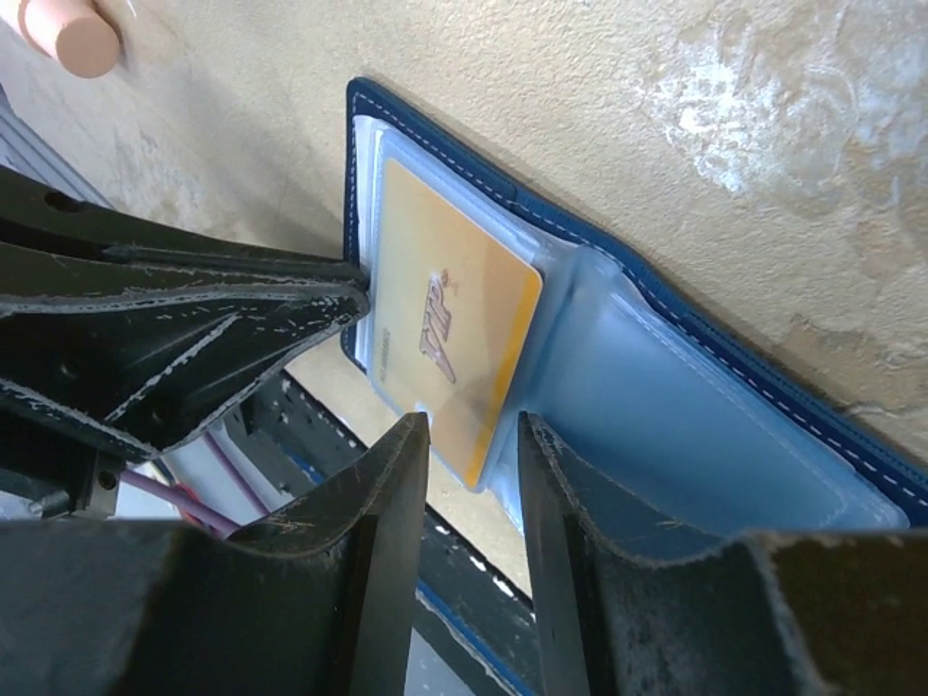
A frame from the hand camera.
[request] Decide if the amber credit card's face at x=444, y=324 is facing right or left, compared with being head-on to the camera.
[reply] Left.
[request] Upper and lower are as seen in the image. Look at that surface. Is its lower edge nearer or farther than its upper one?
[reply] Farther.
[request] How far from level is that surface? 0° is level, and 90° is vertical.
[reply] 4°.
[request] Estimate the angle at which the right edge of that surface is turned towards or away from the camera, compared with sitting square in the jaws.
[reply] Towards the camera by 47°.
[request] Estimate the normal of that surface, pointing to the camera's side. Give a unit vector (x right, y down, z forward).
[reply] (-0.74, 0.40, -0.54)
